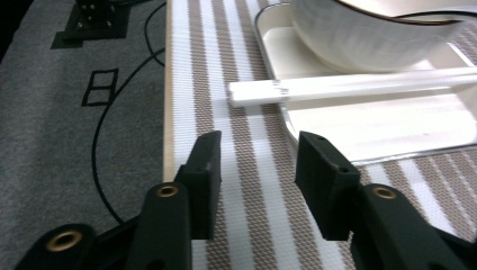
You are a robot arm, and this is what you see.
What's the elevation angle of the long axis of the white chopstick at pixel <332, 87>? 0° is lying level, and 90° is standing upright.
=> 2 degrees
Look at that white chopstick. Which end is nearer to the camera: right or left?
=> the left end
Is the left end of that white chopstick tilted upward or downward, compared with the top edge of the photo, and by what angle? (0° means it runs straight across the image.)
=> downward by 4 degrees
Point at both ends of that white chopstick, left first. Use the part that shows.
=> <229, 95> and <476, 76>
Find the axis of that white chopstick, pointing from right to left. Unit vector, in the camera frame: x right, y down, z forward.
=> (-0.98, 0.10, -0.15)
